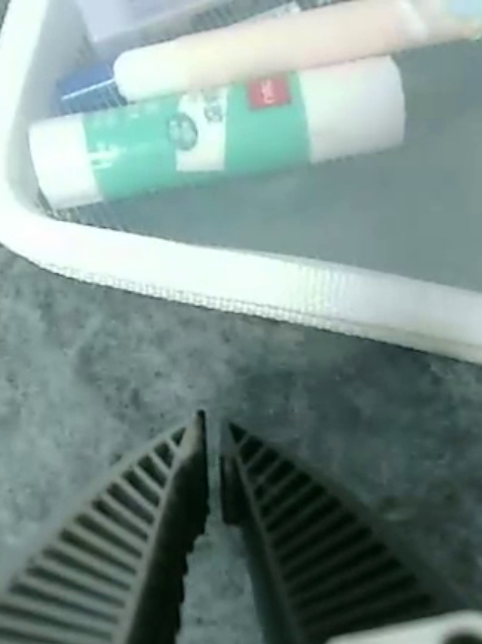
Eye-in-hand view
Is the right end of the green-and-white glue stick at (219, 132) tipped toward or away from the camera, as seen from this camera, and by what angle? toward the camera by 2 degrees
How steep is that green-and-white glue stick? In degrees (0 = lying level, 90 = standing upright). 1 degree
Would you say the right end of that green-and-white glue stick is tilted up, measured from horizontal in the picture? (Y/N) Y
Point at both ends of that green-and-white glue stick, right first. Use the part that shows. (403, 93) and (34, 170)
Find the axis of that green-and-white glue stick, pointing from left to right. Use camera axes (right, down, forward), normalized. [0.98, -0.20, -0.06]
